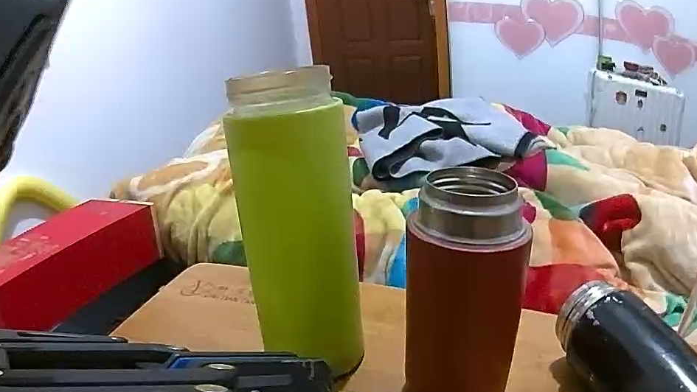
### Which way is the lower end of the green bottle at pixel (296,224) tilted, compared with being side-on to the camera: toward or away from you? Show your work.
Ends: lower (318,379); upper (275,71)
Axis, upper to lower (right, down, forward): x=0.08, y=0.95, z=0.31
Result: Away.

